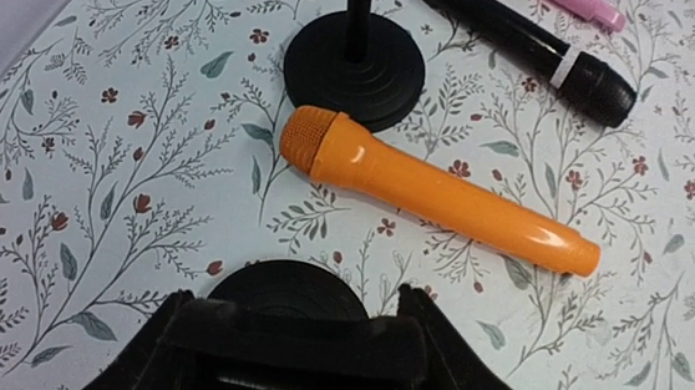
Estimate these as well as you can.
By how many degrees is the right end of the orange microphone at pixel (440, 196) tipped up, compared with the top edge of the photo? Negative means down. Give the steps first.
Ends: right (597, 264); left (285, 126)
Result: -24
